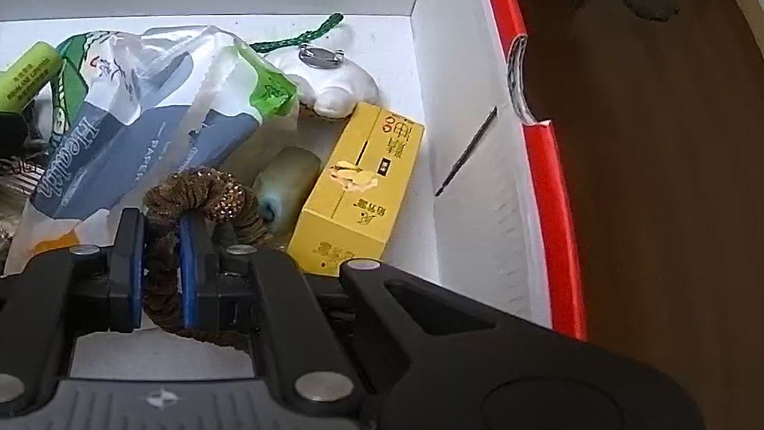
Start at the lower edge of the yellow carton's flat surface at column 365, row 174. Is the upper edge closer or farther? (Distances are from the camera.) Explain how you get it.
Normal (right, down, forward): (0.30, -0.65, -0.70)
Result: Farther
